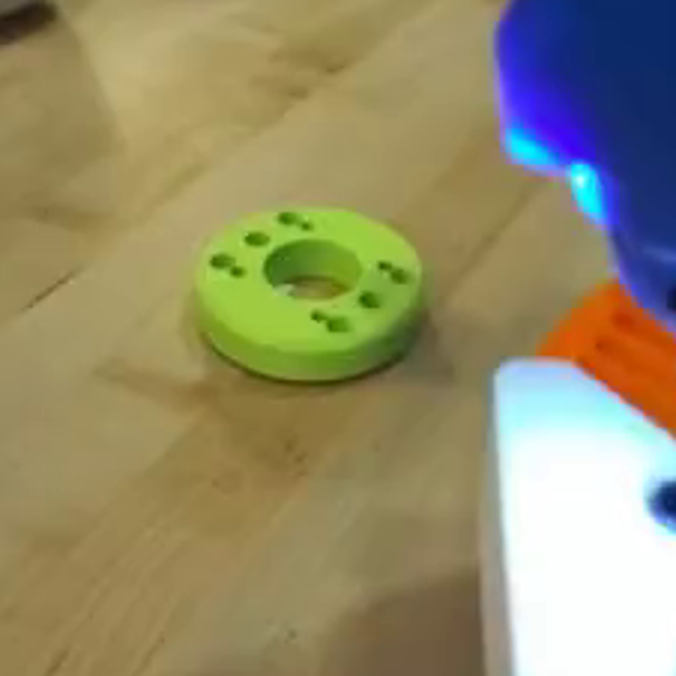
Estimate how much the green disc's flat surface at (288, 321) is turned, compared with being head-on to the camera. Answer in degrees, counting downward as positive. -49
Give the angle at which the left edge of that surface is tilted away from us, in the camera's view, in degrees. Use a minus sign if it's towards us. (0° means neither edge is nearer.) 0
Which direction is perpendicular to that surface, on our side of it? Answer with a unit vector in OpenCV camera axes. [0.03, -0.74, -0.67]
